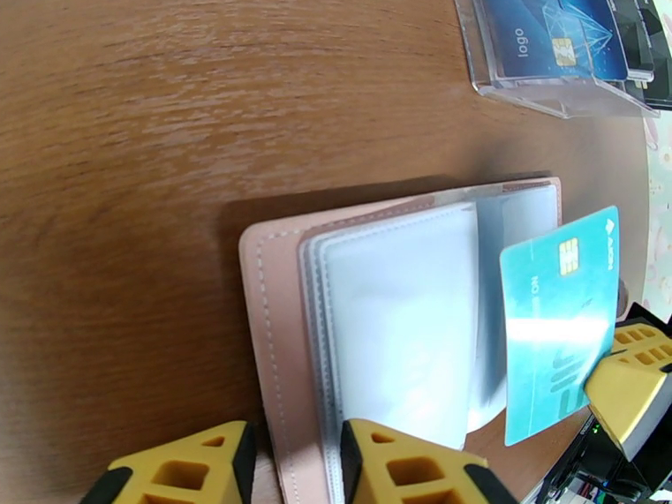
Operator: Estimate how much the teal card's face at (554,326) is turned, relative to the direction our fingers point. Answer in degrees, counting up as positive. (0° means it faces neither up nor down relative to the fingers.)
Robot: 15
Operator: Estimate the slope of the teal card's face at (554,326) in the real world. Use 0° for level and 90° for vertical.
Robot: 30 degrees.
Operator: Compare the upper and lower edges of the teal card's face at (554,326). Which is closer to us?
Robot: The upper edge.
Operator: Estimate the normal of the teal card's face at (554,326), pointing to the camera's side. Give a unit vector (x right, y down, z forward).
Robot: [0.03, 0.24, -0.97]
